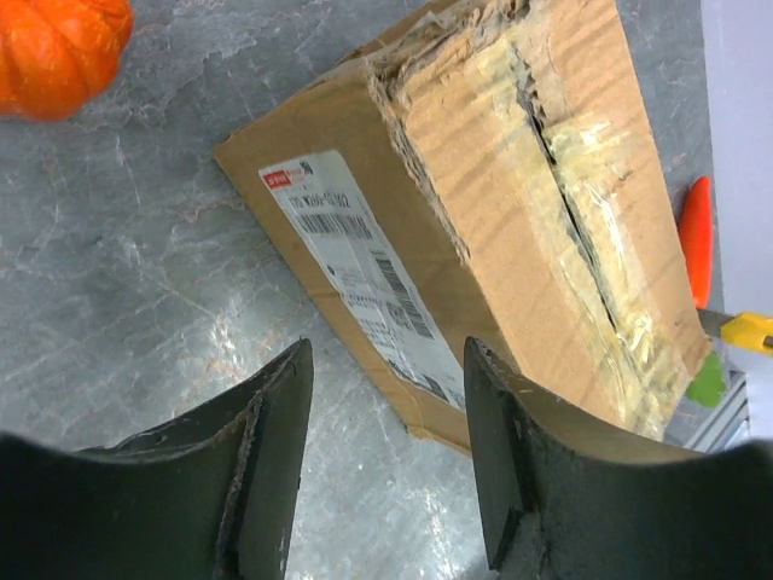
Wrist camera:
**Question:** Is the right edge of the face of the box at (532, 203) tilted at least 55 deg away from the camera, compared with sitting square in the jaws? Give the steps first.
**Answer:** Normal (right, down, forward): x=0.59, y=0.05, z=-0.80
Line between the fingertips: x=1.00, y=-0.01, z=-0.01
Result: no

